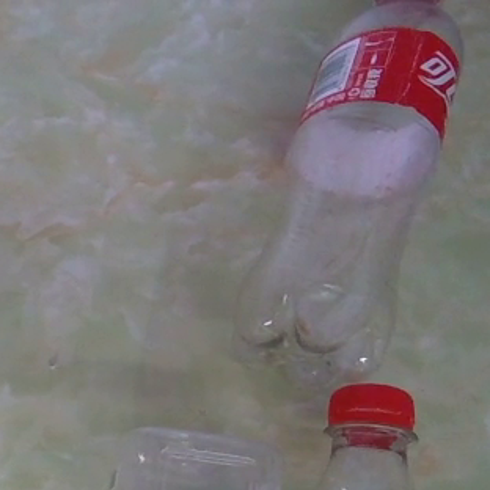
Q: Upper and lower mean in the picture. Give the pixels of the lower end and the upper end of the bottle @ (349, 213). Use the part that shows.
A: (293, 386) and (418, 0)
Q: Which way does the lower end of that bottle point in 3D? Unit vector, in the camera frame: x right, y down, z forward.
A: x=-0.25, y=0.81, z=-0.53
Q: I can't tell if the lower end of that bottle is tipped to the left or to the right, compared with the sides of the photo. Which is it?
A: Left.
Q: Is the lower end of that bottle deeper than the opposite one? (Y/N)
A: N
